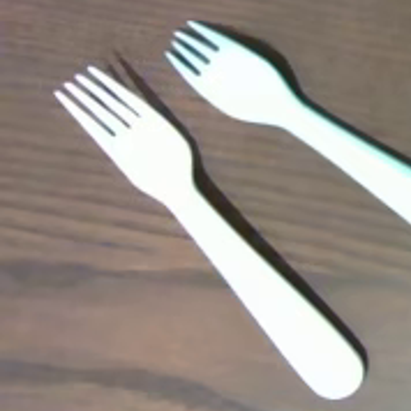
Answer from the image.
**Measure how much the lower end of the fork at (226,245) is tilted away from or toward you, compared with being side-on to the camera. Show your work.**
Ends: lower (350,394); upper (80,71)
Axis, upper to lower (right, down, forward): [0.53, 0.78, -0.34]
Result: 18 degrees toward

